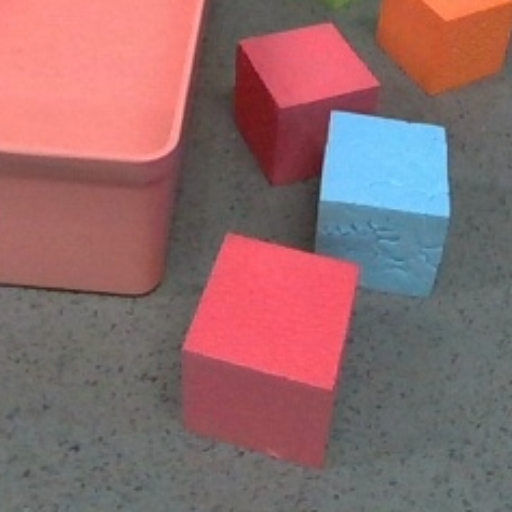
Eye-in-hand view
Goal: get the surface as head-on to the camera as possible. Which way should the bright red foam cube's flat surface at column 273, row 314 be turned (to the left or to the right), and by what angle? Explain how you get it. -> Normal (right, down, forward): [0.05, -0.63, -0.77]
Result: Turn it 4 deg left
